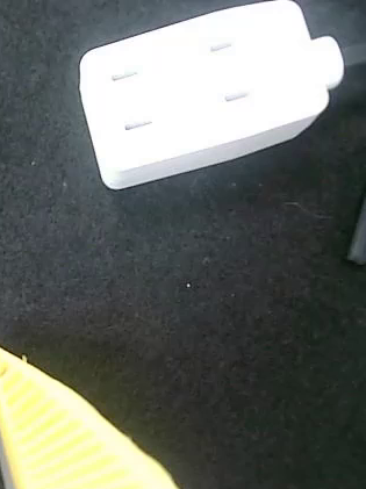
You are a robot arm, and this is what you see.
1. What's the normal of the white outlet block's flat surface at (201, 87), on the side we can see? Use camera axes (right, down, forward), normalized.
x=0.22, y=-0.11, z=-0.97
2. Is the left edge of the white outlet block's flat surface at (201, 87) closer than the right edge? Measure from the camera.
Yes
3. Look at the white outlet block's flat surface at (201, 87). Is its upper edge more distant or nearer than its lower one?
More distant
